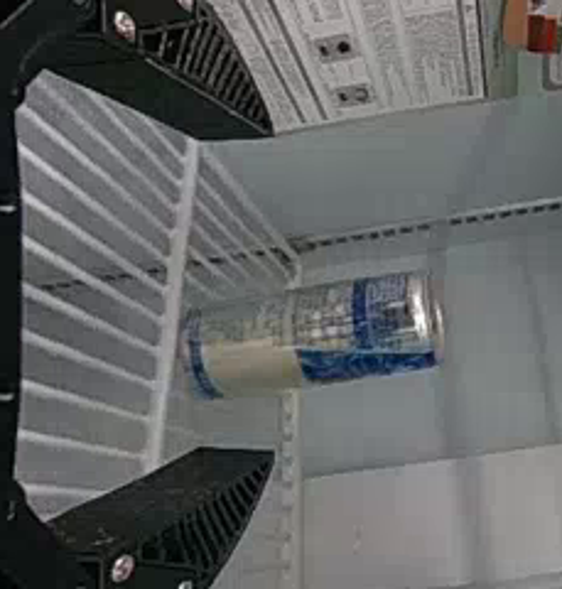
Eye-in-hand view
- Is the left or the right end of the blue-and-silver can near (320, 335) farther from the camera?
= left
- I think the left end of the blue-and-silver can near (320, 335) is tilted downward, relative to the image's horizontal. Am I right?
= yep
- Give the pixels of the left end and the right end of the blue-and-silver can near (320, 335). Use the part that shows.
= (185, 357) and (441, 315)
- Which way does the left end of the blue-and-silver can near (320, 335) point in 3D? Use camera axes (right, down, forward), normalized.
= [-0.92, 0.16, 0.36]
